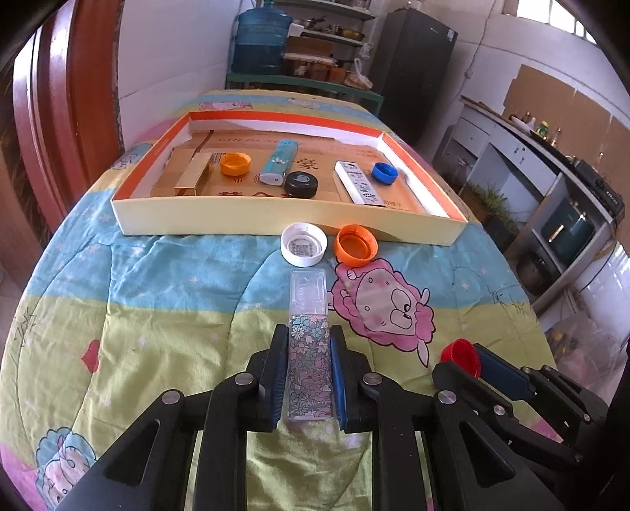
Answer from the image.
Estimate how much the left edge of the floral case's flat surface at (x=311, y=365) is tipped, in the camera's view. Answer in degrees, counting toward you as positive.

3

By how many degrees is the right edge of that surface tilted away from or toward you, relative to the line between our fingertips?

Away by 2 deg

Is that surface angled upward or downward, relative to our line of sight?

Up

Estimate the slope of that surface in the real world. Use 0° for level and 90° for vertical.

12 deg

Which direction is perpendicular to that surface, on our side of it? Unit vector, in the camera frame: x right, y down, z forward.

x=0.06, y=-0.58, z=-0.81

